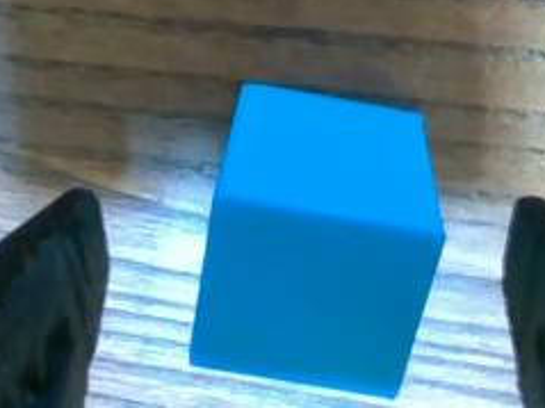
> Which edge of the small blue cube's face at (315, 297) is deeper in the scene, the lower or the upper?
lower
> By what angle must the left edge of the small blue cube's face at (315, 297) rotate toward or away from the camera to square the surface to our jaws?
turn it 1 degree toward the camera
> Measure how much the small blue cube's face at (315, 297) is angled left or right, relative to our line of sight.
1 degree left
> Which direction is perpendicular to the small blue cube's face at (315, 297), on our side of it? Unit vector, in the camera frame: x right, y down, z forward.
x=-0.06, y=0.51, z=-0.86
